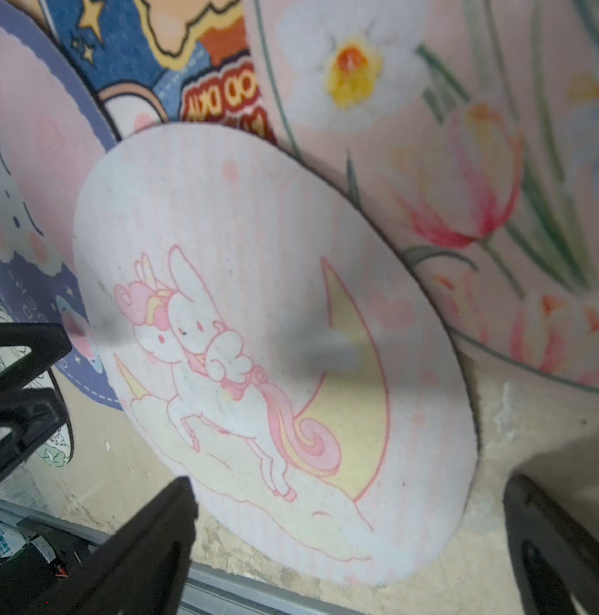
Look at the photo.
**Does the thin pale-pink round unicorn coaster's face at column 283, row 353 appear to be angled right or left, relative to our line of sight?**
left

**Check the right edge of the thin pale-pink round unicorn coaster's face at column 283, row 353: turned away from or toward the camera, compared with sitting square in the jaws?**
toward

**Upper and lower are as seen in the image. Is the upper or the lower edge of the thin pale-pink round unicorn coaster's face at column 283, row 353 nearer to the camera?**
the upper edge

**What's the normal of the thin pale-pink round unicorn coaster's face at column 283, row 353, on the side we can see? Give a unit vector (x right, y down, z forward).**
(-0.57, 0.36, -0.74)

